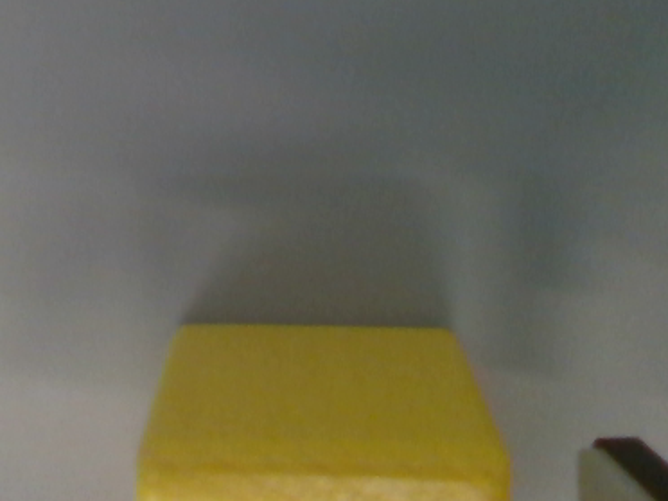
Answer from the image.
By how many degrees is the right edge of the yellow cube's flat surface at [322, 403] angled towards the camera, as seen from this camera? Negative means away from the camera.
-1
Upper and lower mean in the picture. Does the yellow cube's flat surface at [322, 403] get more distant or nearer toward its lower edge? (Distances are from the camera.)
nearer
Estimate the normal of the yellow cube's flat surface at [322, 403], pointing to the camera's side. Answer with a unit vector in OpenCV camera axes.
x=0.01, y=-0.96, z=-0.29
